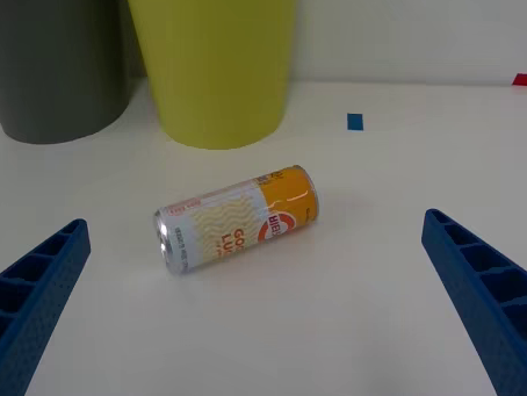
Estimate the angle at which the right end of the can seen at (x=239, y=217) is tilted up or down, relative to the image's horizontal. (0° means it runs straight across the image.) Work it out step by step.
Ends: right (x=314, y=188); left (x=161, y=247)
Result: Up by 21 deg
